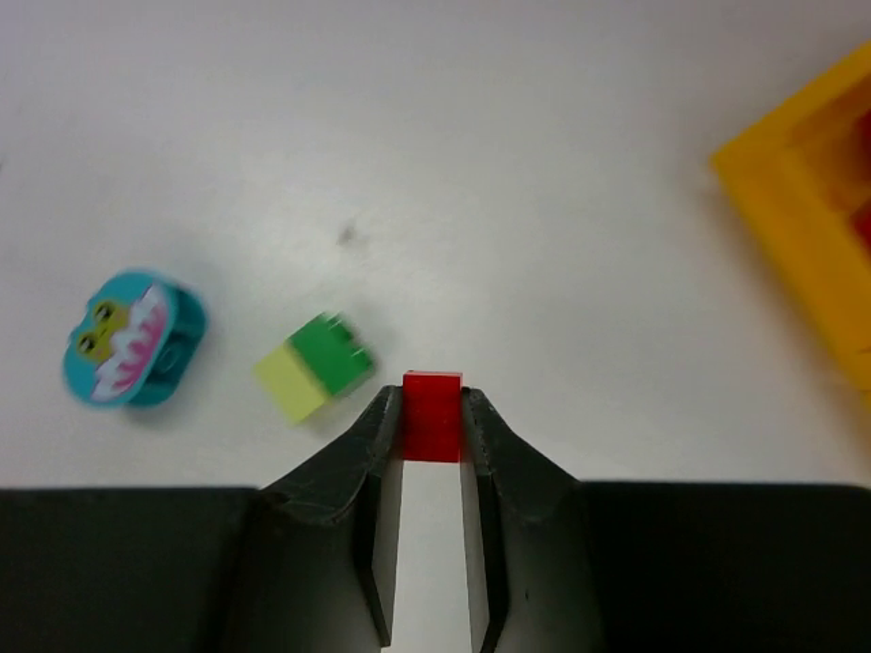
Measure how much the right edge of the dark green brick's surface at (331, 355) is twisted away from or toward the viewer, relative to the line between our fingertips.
Away from the viewer by 1°.
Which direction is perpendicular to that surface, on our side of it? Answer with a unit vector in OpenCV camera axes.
x=0.00, y=-0.14, z=-0.99
